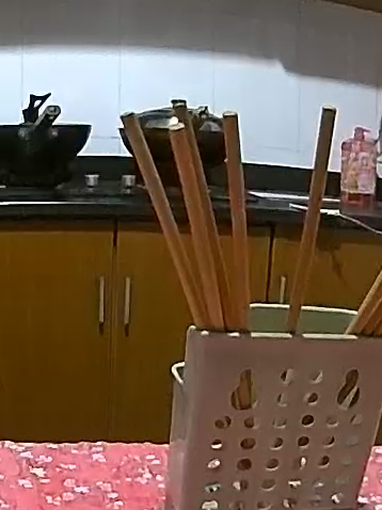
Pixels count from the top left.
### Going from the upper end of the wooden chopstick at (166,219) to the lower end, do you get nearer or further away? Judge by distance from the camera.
Further away

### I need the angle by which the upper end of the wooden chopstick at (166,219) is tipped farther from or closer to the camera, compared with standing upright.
Closer by 13 deg

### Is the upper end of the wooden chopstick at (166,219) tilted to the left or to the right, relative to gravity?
Left

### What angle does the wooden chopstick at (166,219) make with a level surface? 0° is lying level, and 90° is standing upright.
65 deg

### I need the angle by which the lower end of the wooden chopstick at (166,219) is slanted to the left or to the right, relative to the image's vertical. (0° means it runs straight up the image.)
Right by 20 deg

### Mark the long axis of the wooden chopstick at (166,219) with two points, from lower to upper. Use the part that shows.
(203,327) and (126,113)

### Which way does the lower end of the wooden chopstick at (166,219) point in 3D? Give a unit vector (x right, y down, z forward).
(0.29, 0.89, 0.35)

